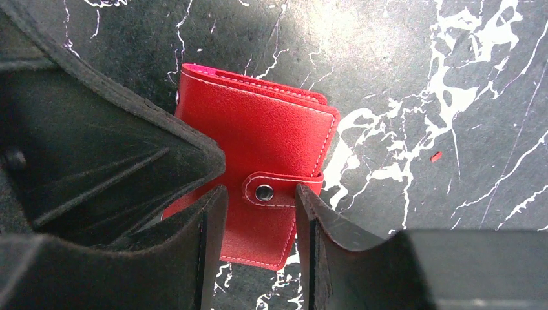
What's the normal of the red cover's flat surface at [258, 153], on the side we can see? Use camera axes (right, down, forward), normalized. [0.04, 0.36, -0.93]
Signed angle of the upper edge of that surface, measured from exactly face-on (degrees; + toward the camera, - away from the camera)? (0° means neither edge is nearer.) 21
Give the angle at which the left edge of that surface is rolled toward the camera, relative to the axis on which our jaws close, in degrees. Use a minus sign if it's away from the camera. 2
